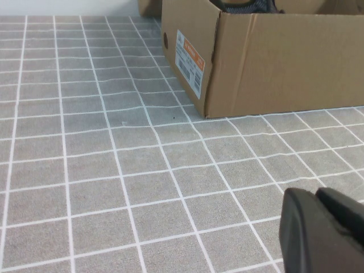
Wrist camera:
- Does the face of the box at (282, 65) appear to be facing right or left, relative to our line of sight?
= Right.
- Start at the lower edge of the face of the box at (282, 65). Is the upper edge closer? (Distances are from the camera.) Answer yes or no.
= Yes.
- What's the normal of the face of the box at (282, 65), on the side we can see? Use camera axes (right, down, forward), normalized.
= x=0.29, y=0.61, z=-0.74
